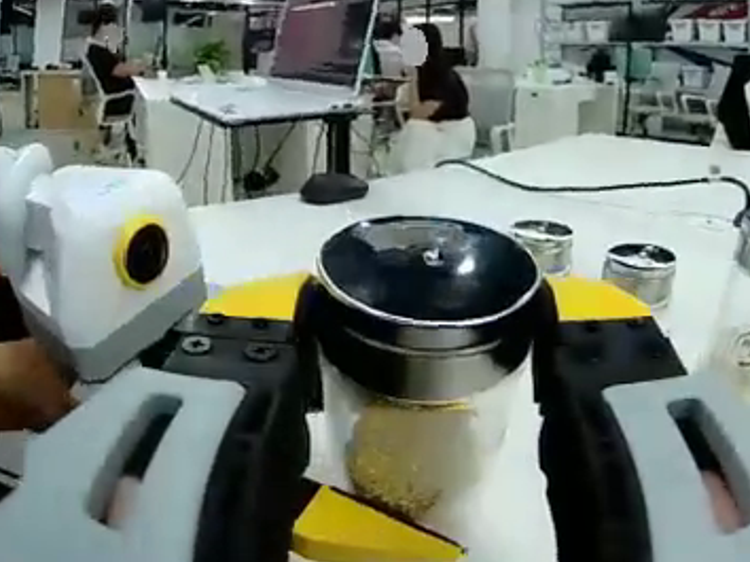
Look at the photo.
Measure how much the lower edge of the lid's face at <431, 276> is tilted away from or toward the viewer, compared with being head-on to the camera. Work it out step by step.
Normal (right, down, forward): (0.04, -0.80, -0.60)
Result: 54 degrees toward the viewer
